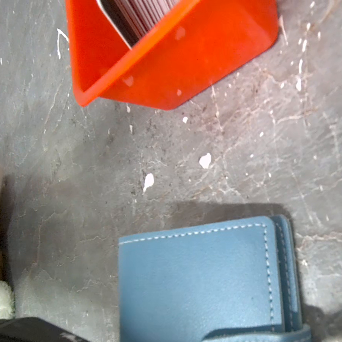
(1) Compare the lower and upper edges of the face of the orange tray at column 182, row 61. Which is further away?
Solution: lower
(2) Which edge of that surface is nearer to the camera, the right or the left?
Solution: left
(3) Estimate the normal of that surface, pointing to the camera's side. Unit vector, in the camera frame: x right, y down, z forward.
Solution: [0.25, 0.96, -0.15]
